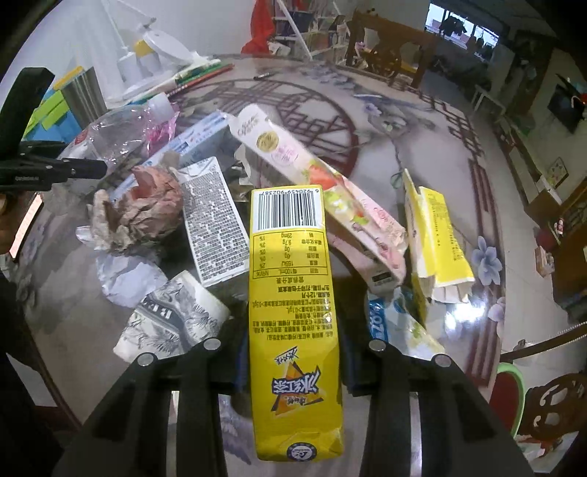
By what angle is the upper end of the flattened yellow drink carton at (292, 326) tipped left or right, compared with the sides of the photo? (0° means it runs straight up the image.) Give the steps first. Ends: upper (286, 186); lower (299, 462)
Result: 3° left
